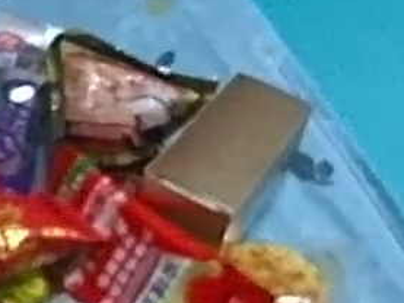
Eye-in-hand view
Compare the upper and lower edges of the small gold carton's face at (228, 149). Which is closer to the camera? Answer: lower
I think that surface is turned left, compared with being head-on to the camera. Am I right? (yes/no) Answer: no
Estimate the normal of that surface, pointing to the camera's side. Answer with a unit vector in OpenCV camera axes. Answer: (0.22, -0.73, -0.65)
